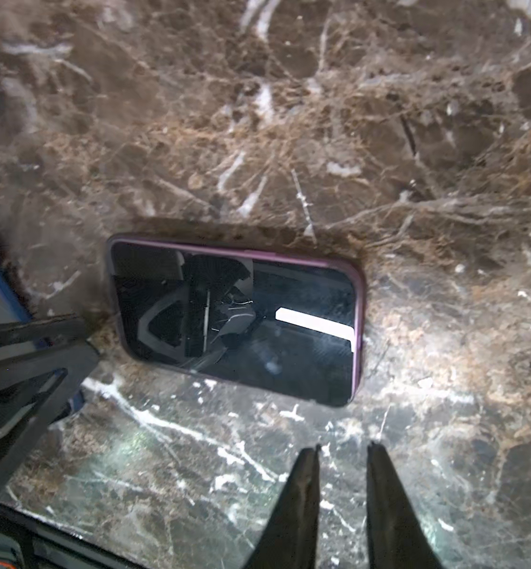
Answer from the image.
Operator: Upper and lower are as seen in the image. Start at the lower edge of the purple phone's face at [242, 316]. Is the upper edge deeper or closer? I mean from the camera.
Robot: closer
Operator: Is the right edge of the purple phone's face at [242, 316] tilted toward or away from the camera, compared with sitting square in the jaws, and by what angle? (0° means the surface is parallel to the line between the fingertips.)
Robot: toward by 14 degrees
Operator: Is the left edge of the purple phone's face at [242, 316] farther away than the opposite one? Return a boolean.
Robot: true
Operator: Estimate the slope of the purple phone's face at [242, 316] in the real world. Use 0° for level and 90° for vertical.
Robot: 2 degrees
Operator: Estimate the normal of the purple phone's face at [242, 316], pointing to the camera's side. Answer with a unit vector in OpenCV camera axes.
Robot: (-0.44, 0.30, -0.85)
